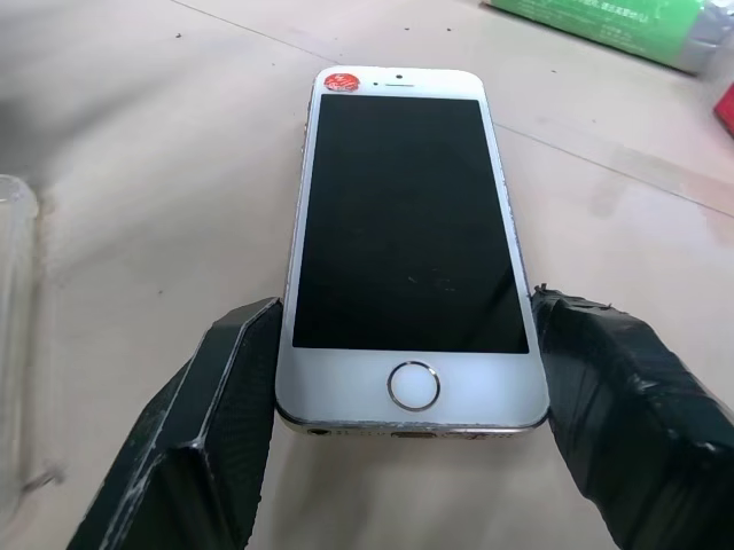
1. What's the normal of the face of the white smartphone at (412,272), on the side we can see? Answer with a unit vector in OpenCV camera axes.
[0.05, -0.59, -0.81]
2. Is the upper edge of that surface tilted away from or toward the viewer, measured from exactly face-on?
away from the viewer
